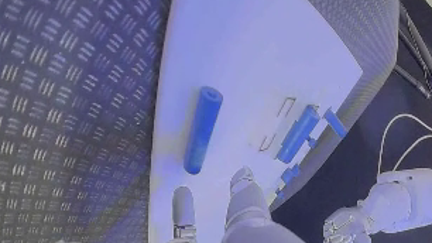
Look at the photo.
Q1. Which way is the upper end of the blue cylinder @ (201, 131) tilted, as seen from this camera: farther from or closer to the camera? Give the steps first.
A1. Ends: upper (212, 88); lower (191, 173)
Axis, lower to upper (right, down, forward): (0.30, -0.83, -0.47)
Result: closer to the camera

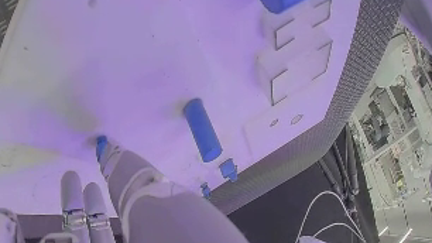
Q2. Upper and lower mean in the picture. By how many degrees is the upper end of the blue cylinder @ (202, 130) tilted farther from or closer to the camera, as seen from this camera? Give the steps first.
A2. Ends: upper (189, 101); lower (214, 159)
Axis, lower to upper (right, down, forward): (-0.43, -0.75, 0.51)
Result: farther from the camera by 31 degrees

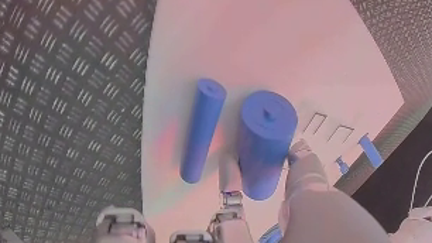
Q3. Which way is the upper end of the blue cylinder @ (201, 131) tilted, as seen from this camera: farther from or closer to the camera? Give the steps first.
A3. Ends: upper (215, 81); lower (189, 183)
Axis, lower to upper (right, down, forward): (0.30, -0.81, -0.51)
Result: closer to the camera

